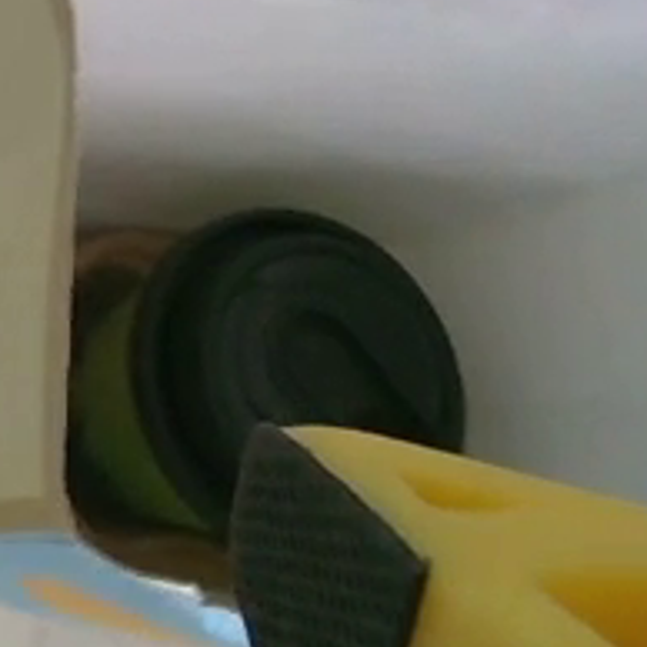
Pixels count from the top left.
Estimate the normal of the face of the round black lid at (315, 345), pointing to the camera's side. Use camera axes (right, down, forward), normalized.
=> x=0.55, y=-0.17, z=-0.82
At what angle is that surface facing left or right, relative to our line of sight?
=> right by 34 degrees
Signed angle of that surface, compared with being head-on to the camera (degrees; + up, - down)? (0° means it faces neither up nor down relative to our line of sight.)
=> 11
